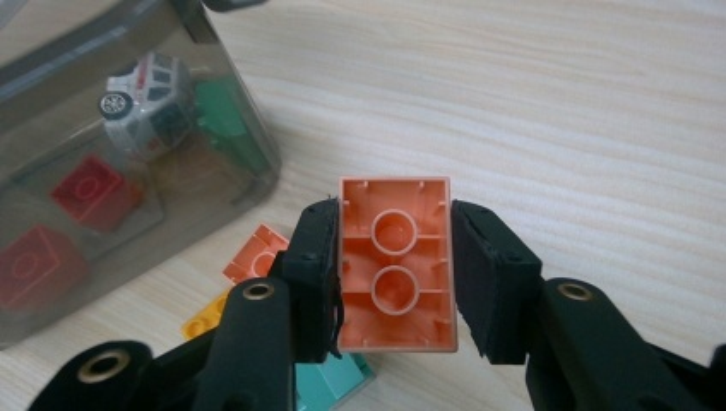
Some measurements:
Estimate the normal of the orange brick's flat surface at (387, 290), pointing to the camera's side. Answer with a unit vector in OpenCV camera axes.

(-0.01, -0.21, -0.98)

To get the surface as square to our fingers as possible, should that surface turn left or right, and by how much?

turn it 1° right

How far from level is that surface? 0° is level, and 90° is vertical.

14°

